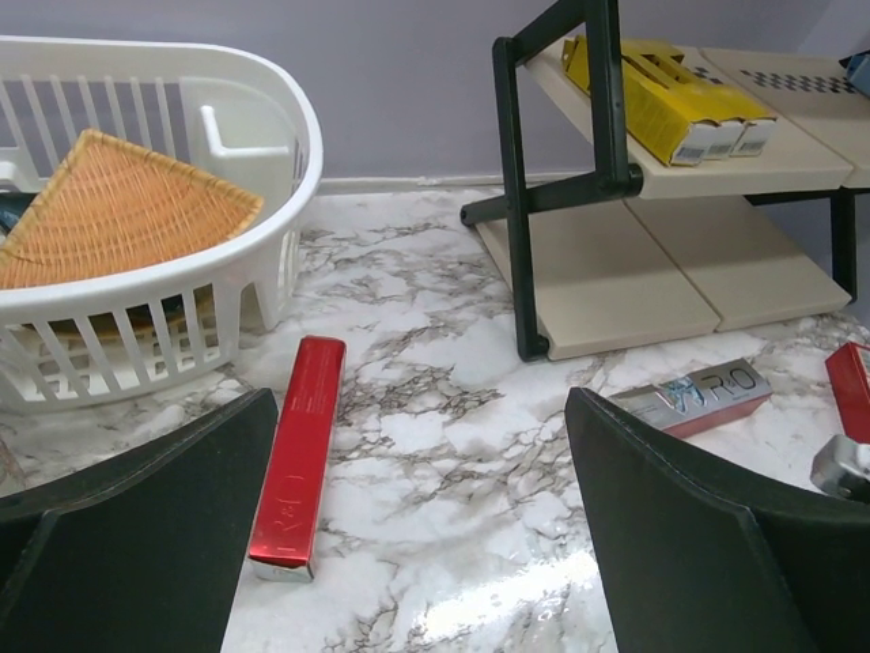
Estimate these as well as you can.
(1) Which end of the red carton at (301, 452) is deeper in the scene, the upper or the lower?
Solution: the upper end
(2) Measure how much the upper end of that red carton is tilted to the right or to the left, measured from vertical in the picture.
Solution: to the right by 12 deg
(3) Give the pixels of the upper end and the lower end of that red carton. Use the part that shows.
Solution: (326, 337) and (273, 579)
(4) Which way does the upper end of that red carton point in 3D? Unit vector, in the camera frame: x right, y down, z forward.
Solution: (0.04, -0.77, 0.64)
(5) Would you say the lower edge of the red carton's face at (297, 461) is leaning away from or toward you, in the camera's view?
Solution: toward me
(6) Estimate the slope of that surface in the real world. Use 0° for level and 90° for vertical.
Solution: 2 deg
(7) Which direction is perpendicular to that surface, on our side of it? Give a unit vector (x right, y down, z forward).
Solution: (0.17, -0.62, -0.76)
